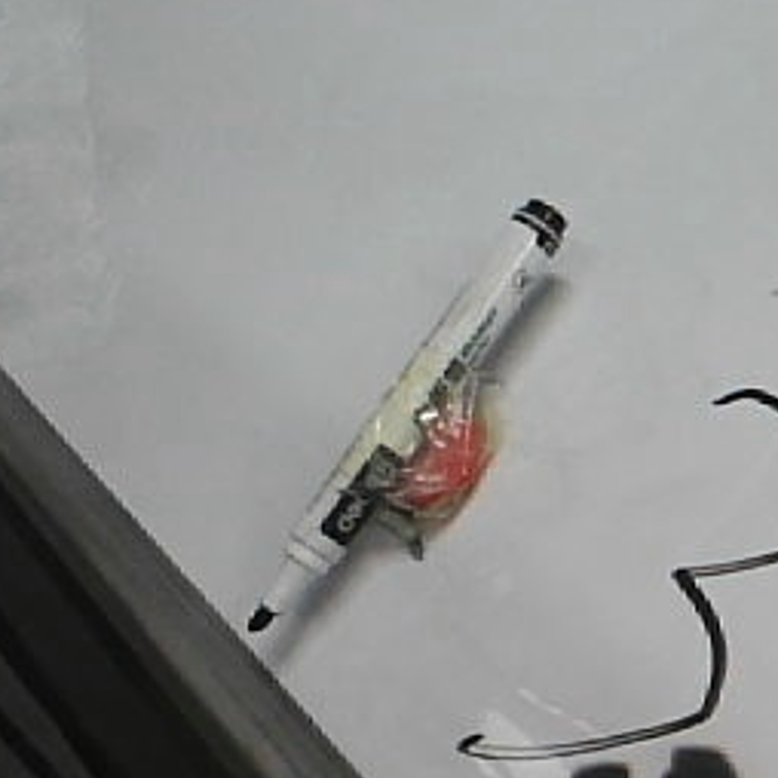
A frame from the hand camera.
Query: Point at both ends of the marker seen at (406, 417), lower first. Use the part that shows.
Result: (251, 632) and (555, 209)
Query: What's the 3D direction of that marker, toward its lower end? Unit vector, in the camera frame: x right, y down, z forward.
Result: (-0.58, 0.81, -0.13)
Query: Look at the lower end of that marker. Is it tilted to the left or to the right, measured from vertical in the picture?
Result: Left.
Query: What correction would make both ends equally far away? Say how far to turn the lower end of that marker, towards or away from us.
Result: Turn it away from us by 7 degrees.
